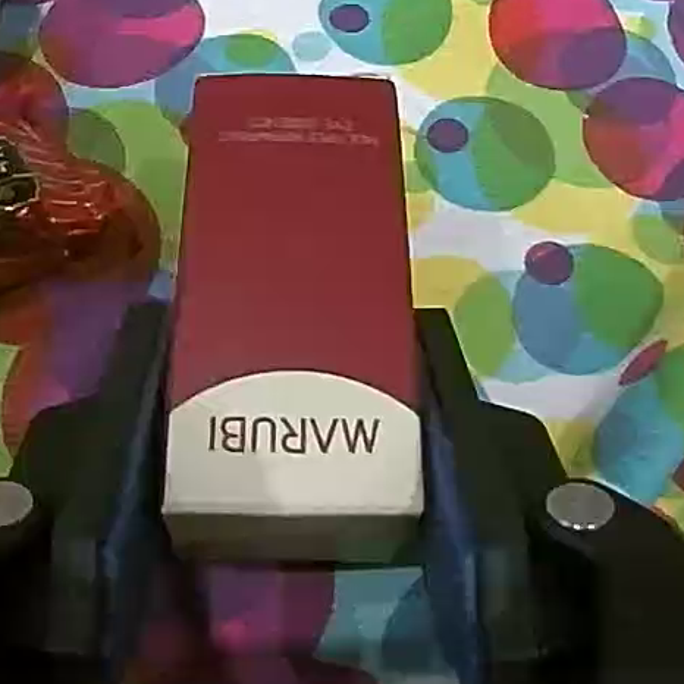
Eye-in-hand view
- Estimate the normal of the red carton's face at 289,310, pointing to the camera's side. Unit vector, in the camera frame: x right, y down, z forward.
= [0.07, -0.39, -0.92]
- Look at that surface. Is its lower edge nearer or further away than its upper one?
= nearer
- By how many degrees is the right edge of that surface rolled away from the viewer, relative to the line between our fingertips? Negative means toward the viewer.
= 1
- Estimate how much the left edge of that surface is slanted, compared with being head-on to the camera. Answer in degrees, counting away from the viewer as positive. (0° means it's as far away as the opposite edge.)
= -1
